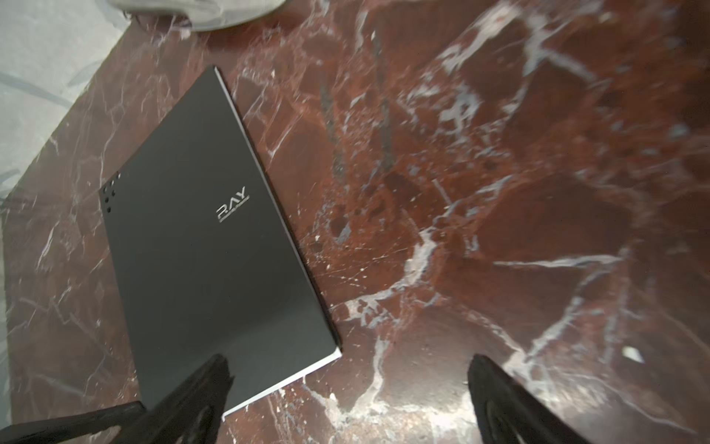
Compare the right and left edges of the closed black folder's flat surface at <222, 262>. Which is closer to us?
Right.

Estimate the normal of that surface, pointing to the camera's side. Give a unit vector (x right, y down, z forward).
(-0.37, -0.08, -0.93)

